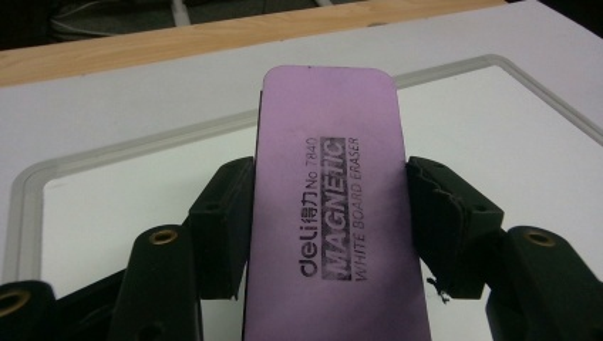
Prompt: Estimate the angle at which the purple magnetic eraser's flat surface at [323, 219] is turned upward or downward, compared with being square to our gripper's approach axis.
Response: 42° upward

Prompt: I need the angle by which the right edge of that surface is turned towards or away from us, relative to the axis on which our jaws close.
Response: 2° away from us

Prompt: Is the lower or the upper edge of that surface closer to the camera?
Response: The lower edge

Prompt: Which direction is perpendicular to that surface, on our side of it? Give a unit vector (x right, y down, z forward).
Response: [0.04, -0.41, -0.91]

